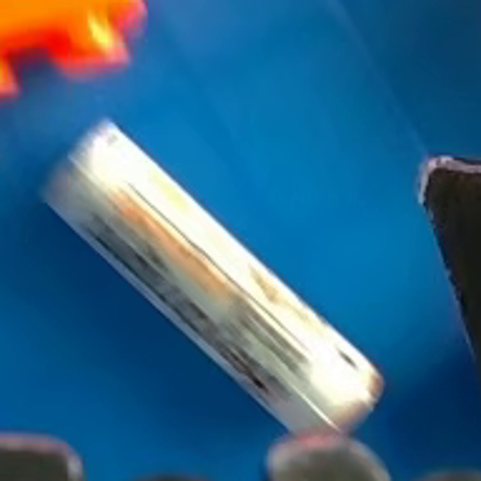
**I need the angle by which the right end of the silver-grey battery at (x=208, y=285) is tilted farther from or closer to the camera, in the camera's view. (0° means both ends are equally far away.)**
7° farther from the camera

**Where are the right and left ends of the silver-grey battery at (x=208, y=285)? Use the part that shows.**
(x=356, y=425) and (x=70, y=154)

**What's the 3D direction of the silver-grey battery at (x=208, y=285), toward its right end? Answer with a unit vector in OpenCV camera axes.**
x=0.72, y=0.69, z=0.11

